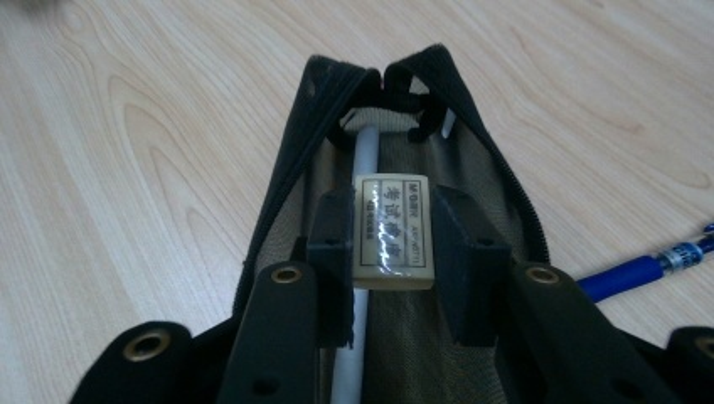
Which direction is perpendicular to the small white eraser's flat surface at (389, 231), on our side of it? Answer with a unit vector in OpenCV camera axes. (-0.02, -0.46, -0.89)
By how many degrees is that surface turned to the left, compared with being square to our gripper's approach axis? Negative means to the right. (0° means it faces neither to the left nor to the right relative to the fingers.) 3
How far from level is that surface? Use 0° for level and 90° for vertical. 6°
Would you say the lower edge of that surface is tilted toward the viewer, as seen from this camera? yes
